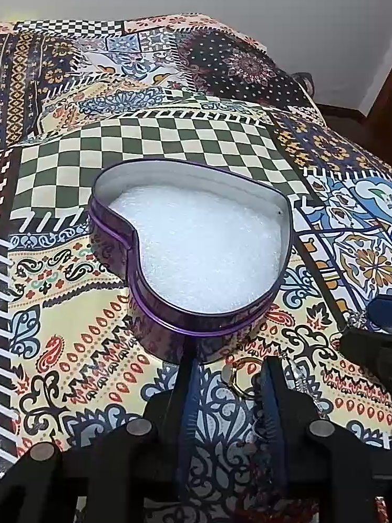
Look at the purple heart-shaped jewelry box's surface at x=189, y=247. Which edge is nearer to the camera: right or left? the left edge
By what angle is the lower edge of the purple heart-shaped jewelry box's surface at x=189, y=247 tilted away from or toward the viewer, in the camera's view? toward the viewer by 46 deg
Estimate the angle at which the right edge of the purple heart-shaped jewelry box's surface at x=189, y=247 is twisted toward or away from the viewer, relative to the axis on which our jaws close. away from the viewer by 17 deg
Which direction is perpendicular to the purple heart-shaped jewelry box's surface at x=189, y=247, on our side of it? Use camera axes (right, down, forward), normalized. [0.22, -0.68, -0.70]
